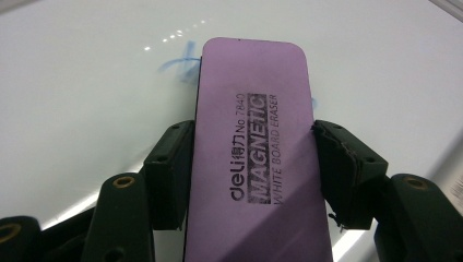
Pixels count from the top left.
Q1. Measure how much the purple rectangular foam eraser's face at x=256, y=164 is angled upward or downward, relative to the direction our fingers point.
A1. 40° upward

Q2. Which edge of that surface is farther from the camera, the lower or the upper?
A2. The upper edge

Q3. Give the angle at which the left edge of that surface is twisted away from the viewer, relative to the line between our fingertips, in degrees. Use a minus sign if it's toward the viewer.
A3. -4

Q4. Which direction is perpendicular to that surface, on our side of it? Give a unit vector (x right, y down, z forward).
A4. (0.07, -0.39, -0.92)

